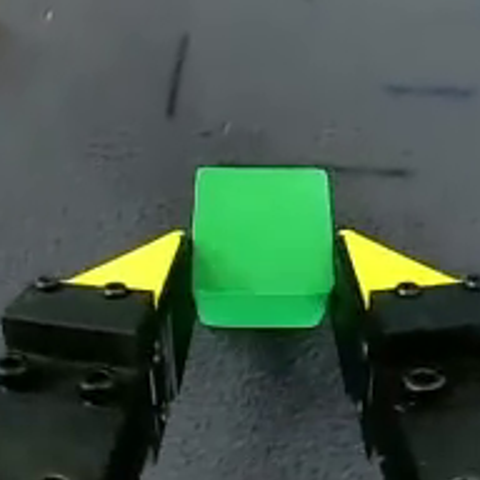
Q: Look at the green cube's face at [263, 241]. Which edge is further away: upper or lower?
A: the upper edge
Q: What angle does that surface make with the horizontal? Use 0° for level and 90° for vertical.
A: 5°
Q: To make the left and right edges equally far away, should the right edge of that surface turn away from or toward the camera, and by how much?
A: turn it away from the camera by 1°
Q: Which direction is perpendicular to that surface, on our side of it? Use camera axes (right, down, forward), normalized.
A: (-0.05, -0.35, -0.94)
